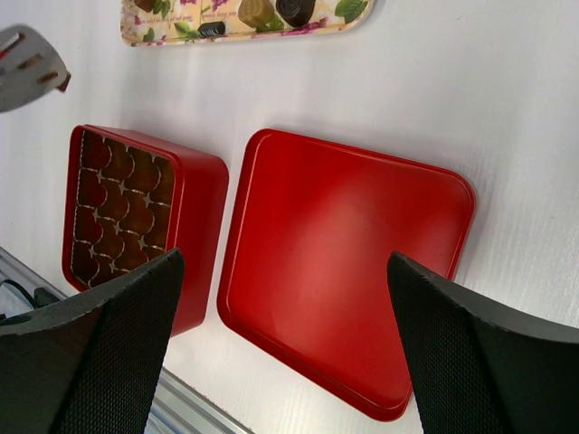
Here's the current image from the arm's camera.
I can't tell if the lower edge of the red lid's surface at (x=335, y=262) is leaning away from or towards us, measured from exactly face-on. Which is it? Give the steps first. Normal (right, down, forward): x=-0.56, y=0.08, z=-0.82
Result: away
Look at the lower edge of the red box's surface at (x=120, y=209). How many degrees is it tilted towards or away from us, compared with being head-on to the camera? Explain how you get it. Normal (right, down, forward): x=-0.54, y=0.06, z=-0.84
Result: away by 5°
